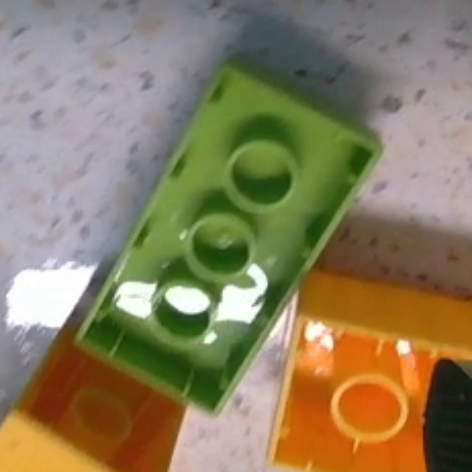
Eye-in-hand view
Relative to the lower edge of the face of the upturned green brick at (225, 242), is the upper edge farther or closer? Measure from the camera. closer
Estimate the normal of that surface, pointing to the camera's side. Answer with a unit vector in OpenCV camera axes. x=-0.18, y=0.37, z=-0.91
